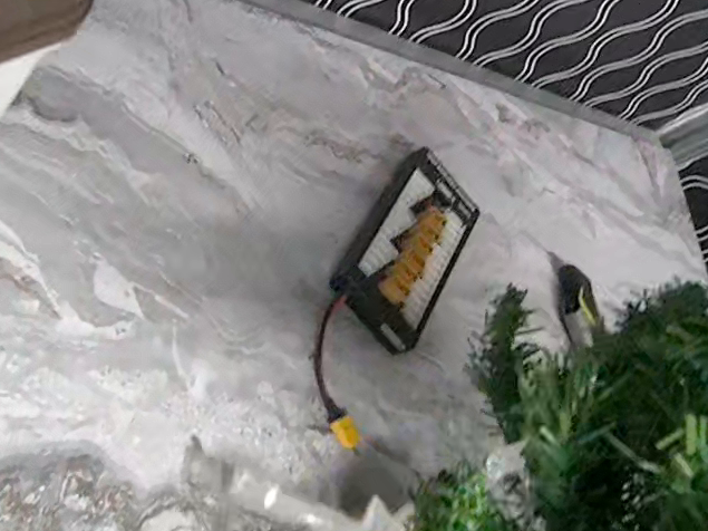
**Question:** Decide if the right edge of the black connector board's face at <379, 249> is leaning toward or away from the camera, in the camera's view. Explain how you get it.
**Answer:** Normal (right, down, forward): x=0.63, y=-0.29, z=-0.72
Result: away

